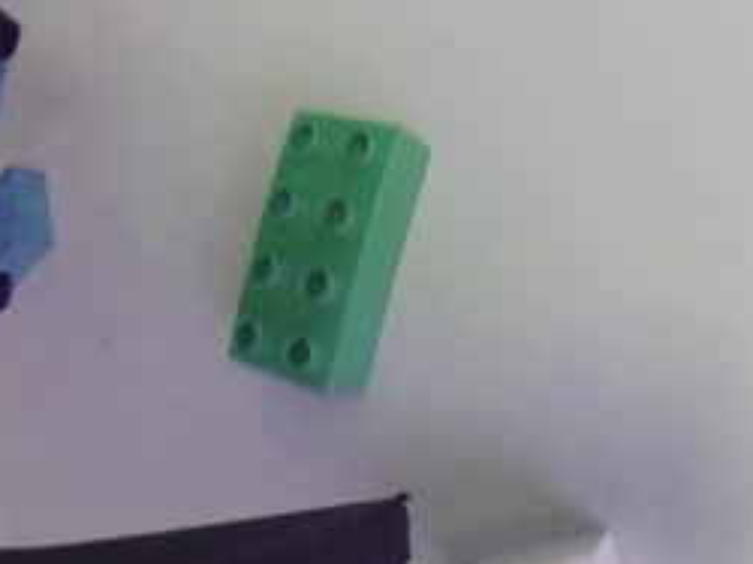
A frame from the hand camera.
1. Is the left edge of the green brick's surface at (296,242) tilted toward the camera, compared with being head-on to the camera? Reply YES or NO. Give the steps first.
Normal (right, down, forward): x=-0.45, y=-0.12, z=-0.88
Result: NO
